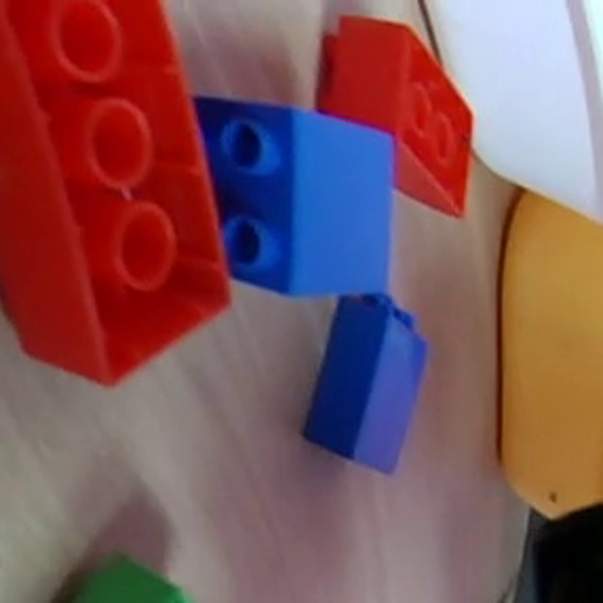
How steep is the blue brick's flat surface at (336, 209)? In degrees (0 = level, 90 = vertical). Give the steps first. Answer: Normal (right, down, forward): x=0.84, y=0.21, z=-0.51
Up: x=0.84, y=0.21, z=-0.51
Result: 0°
